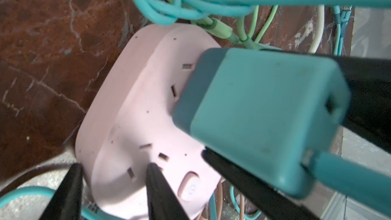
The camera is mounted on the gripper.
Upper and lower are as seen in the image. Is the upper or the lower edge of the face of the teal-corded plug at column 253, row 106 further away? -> upper
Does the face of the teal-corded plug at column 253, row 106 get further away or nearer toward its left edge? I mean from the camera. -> further away
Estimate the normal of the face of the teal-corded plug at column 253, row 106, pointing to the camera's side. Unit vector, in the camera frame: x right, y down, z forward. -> (-0.50, -0.35, -0.79)
